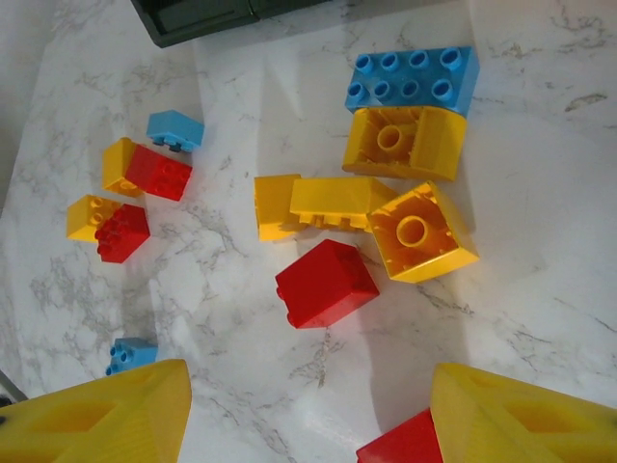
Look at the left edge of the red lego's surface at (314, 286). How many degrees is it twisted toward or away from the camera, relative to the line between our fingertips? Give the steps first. Normal (right, down, forward): x=-0.56, y=-0.17, z=-0.81
Line between the fingertips: x=1.00, y=0.00, z=-0.01
Result: 33° away from the camera
